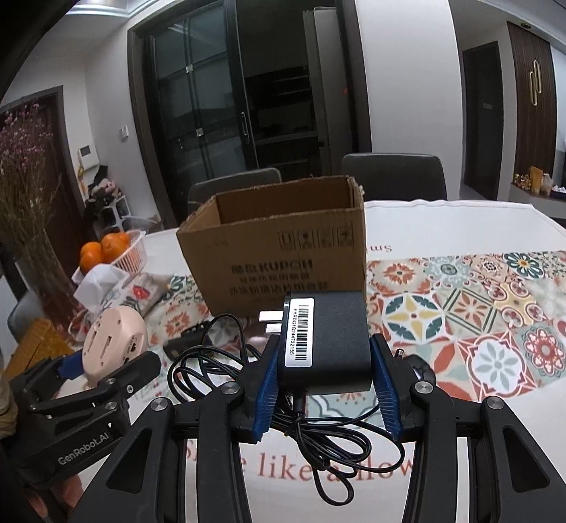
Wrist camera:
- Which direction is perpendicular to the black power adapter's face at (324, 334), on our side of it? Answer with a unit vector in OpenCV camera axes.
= [-0.17, -0.71, -0.68]
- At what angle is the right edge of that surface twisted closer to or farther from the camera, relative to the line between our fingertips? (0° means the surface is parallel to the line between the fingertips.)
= closer by 3°
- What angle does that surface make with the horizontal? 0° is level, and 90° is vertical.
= 11°
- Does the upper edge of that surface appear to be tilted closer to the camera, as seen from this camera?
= nope
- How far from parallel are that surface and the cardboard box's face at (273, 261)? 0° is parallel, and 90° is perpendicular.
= 80°
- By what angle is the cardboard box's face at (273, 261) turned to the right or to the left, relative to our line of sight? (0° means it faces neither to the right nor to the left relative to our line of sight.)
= left by 12°
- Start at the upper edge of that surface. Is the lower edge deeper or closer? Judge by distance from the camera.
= deeper
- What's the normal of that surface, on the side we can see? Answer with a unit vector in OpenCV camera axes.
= [-0.14, 0.56, -0.82]
